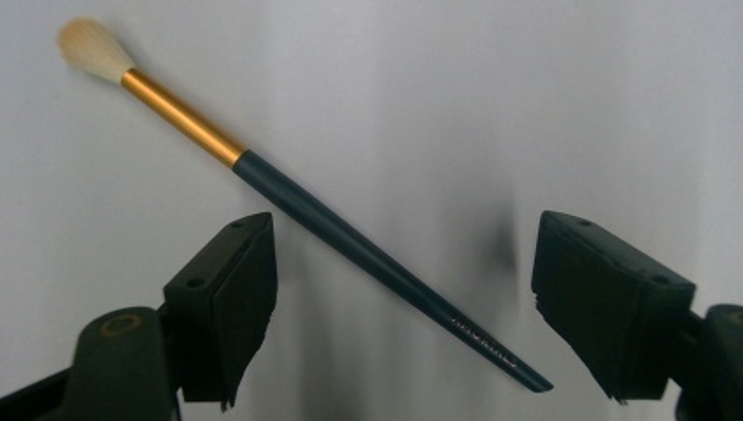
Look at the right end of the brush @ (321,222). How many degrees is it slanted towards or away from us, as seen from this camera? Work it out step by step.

Ends: right (548,392); left (63,27)
Axis, left to right (right, down, forward): [0.79, 0.61, 0.12]
Result: Away from us by 3 degrees

